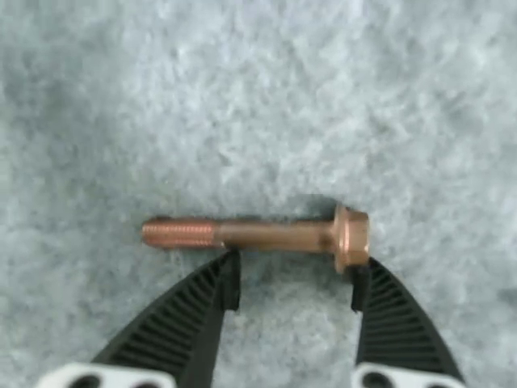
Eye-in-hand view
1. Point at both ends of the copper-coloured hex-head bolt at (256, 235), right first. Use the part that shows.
(368, 240) and (142, 230)
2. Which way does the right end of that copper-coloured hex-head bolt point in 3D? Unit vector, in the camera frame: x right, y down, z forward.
[0.96, 0.01, -0.27]
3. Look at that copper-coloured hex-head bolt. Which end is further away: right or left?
Left
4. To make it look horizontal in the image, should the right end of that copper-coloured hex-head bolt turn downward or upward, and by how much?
Turn it up by 3 degrees
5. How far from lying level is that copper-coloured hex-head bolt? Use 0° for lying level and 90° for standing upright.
4 degrees
